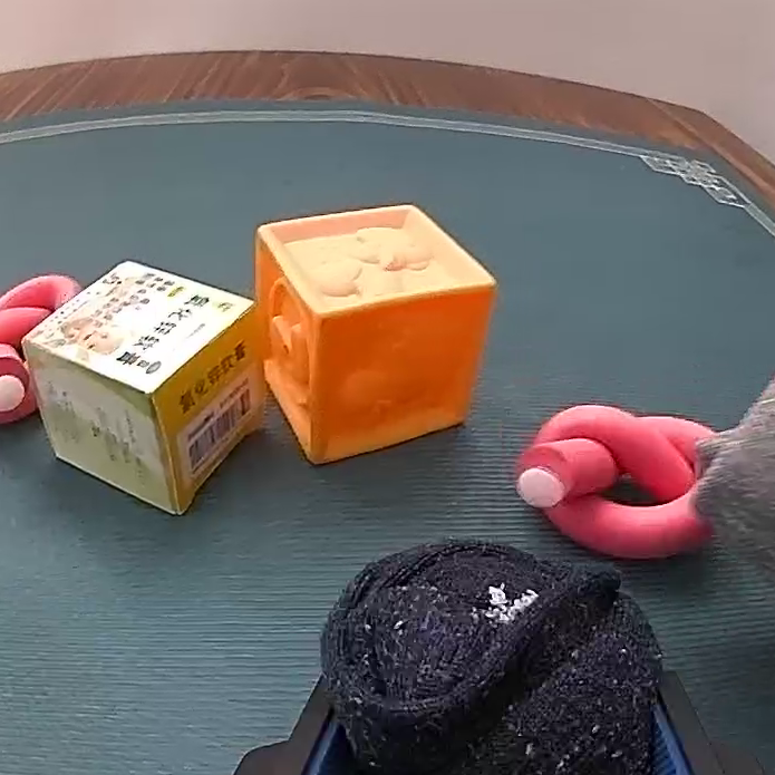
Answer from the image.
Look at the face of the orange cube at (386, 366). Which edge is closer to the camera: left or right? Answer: The left edge
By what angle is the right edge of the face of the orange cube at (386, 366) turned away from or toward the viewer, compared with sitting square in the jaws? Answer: 31° away from the viewer
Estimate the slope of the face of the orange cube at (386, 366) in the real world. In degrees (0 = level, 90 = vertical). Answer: 88°
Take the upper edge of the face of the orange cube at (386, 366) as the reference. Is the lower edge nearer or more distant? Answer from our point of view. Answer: More distant
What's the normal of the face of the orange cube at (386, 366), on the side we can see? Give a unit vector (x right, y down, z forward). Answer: (0.42, 0.58, -0.69)
